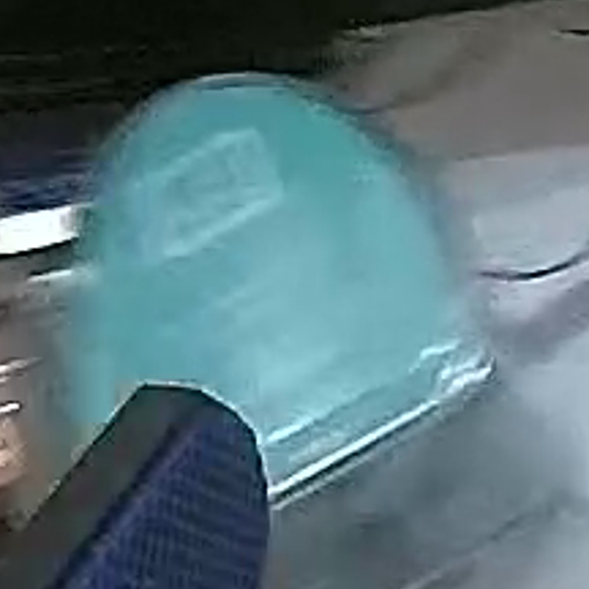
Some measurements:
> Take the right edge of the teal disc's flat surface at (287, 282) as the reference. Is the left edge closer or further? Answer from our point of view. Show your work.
Normal (right, down, forward): [-0.40, -0.58, -0.71]
Result: further
